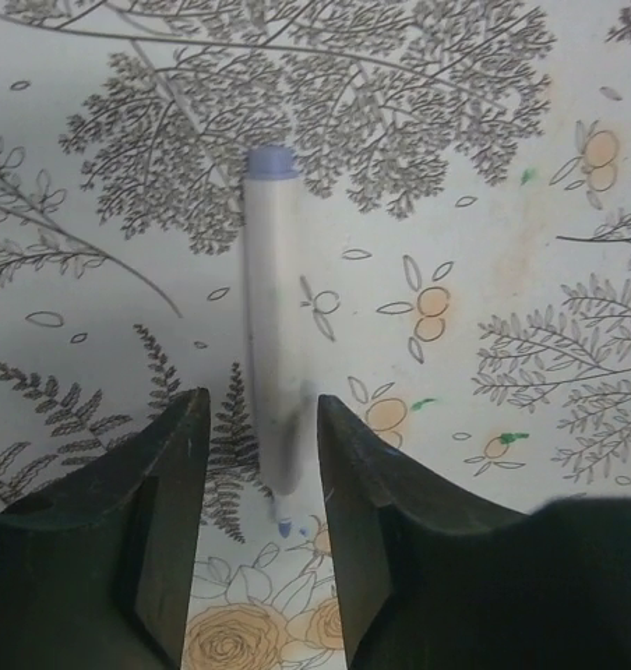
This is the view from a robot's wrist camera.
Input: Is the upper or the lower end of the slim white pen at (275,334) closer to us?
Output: Upper.
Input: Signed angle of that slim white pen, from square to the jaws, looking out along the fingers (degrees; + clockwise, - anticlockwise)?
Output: -4
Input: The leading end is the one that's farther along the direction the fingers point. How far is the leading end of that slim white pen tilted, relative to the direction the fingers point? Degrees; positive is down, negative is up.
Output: -61
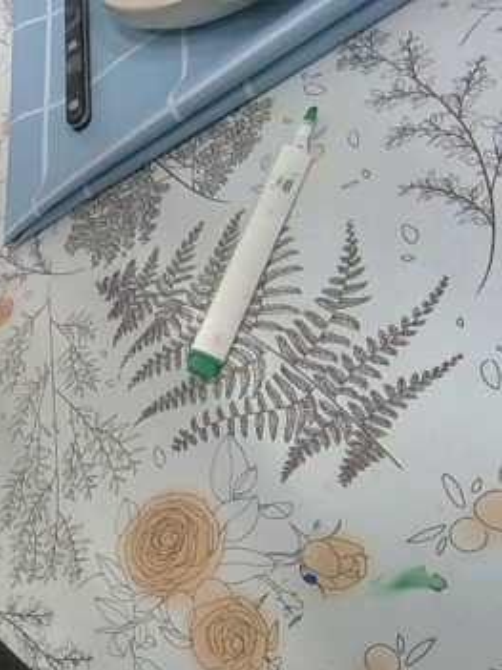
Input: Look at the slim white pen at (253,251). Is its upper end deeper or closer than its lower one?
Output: Deeper.
